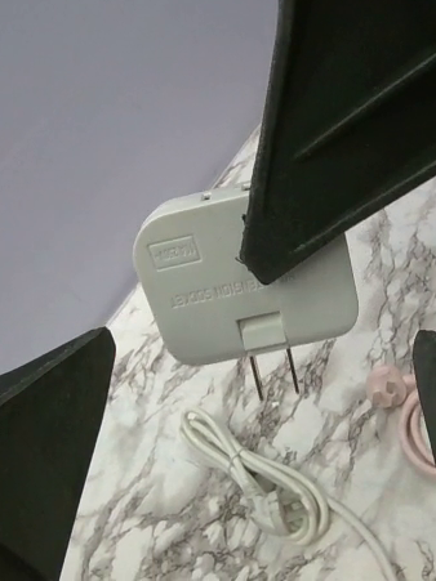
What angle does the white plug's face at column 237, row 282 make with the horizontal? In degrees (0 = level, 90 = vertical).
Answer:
65 degrees
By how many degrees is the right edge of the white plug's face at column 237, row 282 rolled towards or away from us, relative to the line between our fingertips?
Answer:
2 degrees away from us
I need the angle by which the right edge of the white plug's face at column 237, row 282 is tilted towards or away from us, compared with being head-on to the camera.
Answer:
3 degrees towards us
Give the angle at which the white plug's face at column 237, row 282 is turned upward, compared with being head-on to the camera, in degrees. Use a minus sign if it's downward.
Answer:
-24
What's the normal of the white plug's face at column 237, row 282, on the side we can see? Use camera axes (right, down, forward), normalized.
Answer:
x=-0.08, y=0.42, z=-0.90
